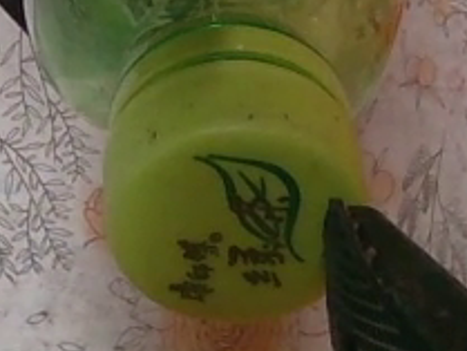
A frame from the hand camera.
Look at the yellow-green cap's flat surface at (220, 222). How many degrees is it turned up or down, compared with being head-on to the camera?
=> Down by 43 degrees.
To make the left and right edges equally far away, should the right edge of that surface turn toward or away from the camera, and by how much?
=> Turn it toward the camera by 3 degrees.
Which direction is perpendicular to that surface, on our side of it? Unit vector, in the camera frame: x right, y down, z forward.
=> [0.05, 0.64, -0.77]
